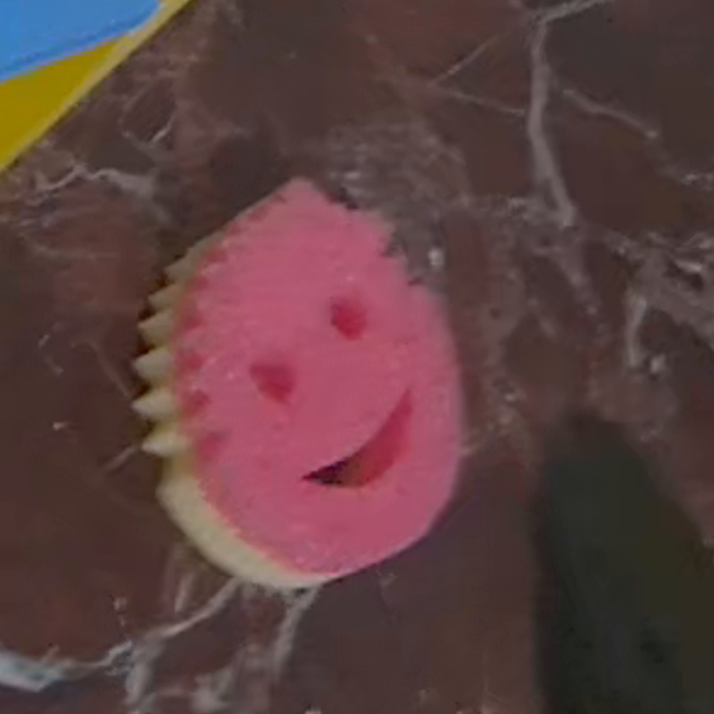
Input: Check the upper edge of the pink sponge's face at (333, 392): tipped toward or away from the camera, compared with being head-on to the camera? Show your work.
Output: Normal (right, down, forward): [0.54, -0.25, -0.80]
Result: Away from the camera.
